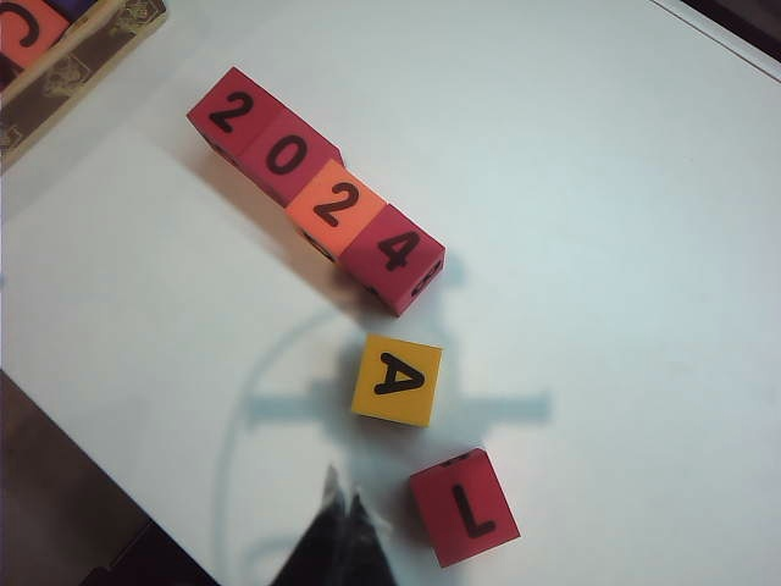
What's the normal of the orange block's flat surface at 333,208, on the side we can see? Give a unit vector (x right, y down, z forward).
[-0.06, -0.20, -0.98]
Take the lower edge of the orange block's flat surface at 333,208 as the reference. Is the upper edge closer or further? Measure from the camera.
Further
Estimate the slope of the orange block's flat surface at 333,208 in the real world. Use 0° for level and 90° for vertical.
1 degree
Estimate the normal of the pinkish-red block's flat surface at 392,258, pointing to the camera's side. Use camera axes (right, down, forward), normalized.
[-0.05, -0.20, -0.98]
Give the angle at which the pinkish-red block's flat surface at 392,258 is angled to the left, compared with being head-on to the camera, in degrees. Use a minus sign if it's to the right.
3
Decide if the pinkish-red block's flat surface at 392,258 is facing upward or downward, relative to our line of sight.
Up
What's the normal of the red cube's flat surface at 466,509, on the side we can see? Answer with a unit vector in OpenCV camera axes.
[-0.06, -0.23, -0.97]
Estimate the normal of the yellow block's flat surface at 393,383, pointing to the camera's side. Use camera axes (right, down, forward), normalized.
[-0.05, -0.21, -0.98]
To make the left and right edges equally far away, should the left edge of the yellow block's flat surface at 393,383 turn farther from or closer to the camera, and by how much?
Turn it 3 degrees closer to the camera
